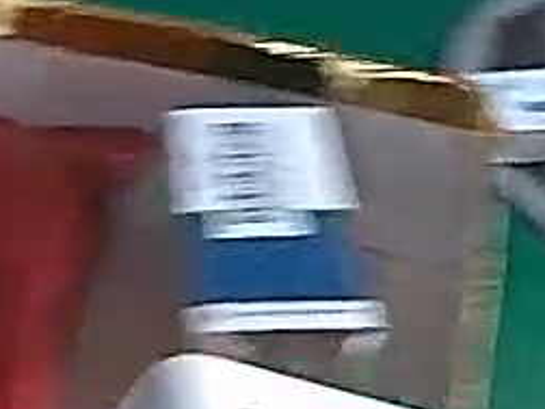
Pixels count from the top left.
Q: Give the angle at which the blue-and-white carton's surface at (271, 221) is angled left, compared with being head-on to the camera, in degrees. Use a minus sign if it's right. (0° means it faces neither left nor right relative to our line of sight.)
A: -5
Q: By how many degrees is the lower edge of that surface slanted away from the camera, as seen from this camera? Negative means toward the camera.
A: -50
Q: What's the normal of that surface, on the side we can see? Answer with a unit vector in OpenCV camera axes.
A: [0.05, -0.77, -0.63]
